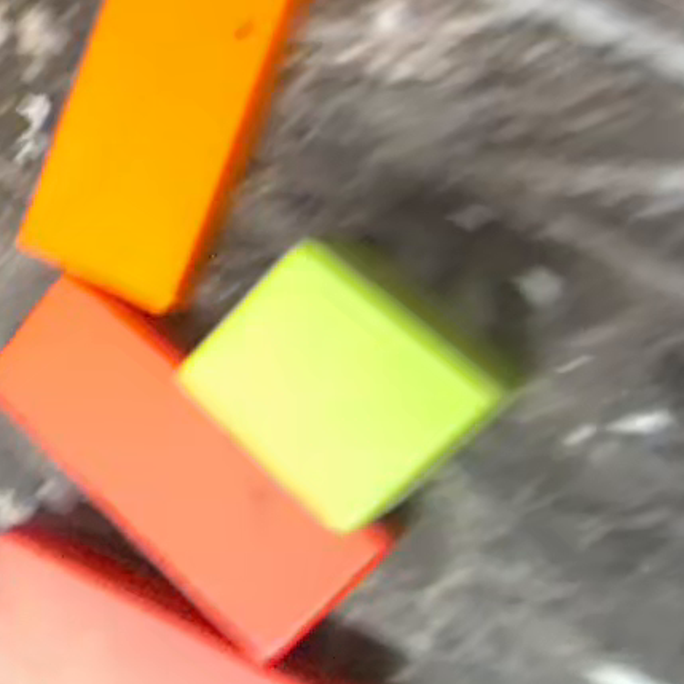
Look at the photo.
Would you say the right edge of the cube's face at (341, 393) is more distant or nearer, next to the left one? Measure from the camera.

nearer

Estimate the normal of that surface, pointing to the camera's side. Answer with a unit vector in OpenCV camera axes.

(-0.19, 0.07, -0.98)

